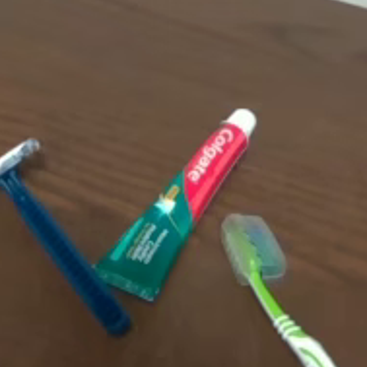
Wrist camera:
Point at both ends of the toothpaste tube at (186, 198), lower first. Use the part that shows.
(119, 291) and (249, 111)
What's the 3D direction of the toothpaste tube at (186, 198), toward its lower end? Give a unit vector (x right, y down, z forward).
[-0.47, 0.63, -0.61]
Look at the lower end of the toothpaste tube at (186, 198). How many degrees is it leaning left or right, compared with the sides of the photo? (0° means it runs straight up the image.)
left by 36 degrees
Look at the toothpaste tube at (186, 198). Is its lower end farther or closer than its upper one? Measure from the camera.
closer
